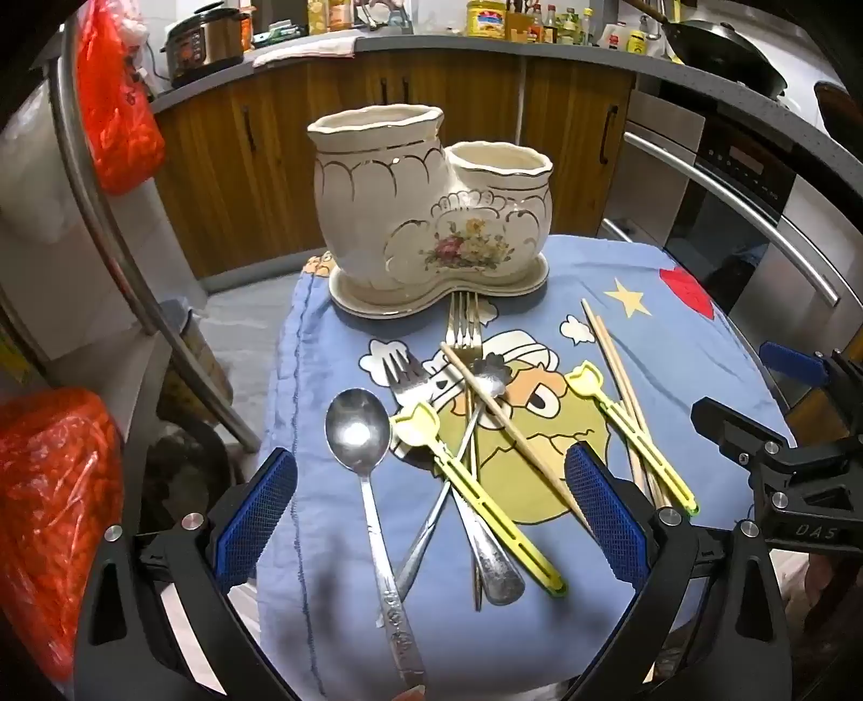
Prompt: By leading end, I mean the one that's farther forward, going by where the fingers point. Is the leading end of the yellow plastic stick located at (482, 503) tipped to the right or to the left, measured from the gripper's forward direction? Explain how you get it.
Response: Ends: upper (404, 407); lower (564, 594)
Axis, lower to upper (right, down, forward): x=-0.60, y=-0.66, z=0.45
Fingers: x=-0.01, y=-0.25, z=0.97
Result: To the left

